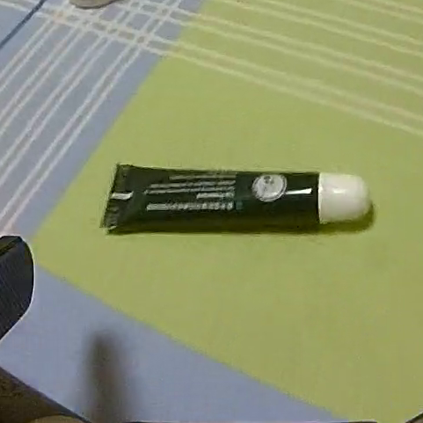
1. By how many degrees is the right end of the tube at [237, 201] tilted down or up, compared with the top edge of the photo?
1 deg up.
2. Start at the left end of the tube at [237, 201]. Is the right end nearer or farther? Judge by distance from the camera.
Nearer.
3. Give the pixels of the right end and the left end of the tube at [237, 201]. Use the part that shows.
[372, 198] and [102, 202]
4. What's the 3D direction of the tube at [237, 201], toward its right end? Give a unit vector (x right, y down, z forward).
[0.96, -0.01, -0.29]
